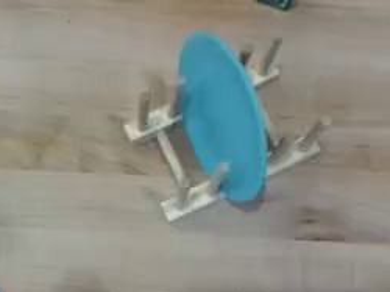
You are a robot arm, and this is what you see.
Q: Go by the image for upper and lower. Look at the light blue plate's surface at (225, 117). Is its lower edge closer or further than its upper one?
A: Further
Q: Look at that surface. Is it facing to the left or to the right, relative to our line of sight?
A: Left
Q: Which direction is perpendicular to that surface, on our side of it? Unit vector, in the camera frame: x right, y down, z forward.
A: (-0.89, 0.28, -0.35)
